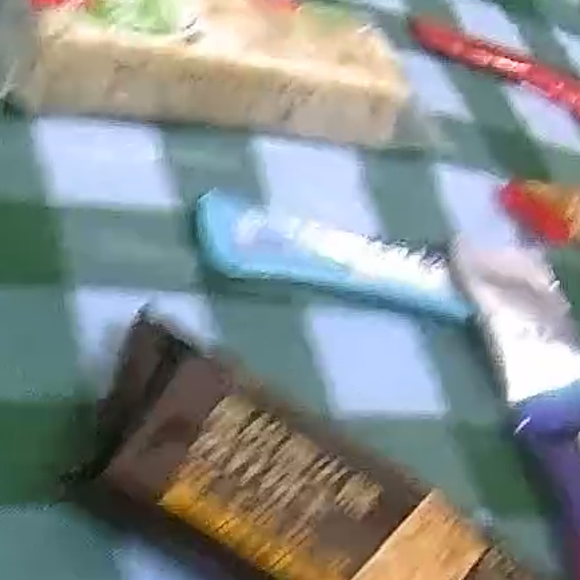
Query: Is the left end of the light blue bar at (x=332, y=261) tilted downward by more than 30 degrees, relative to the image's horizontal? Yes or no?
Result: No
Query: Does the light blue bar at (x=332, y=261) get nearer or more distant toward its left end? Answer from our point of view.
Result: Nearer
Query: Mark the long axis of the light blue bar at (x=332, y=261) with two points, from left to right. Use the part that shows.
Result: (x=187, y=229) and (x=474, y=303)
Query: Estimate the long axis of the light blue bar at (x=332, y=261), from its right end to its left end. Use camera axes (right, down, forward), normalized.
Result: [-0.92, -0.17, -0.36]
